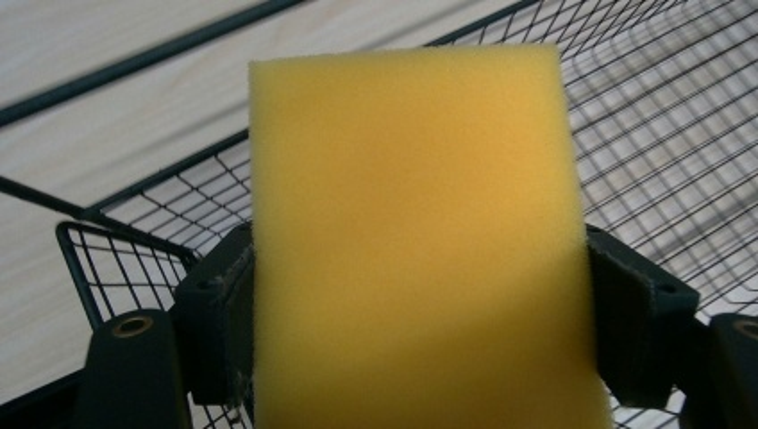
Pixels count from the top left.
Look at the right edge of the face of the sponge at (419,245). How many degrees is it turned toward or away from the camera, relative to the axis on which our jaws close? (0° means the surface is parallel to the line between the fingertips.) 0°
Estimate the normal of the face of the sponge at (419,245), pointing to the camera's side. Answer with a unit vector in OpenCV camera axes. (0.01, -0.07, -1.00)
